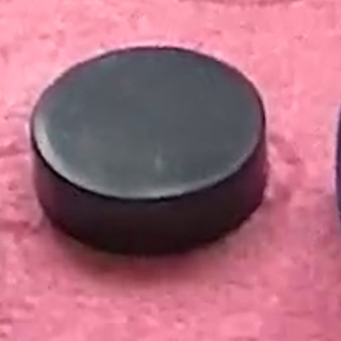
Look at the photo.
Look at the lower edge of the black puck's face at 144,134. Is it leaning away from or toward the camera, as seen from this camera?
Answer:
Toward.
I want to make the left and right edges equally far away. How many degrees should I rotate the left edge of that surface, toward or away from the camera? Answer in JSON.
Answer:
{"turn": "toward", "degrees": 3}
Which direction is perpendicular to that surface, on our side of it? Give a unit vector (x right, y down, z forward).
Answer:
(-0.03, -0.70, -0.71)
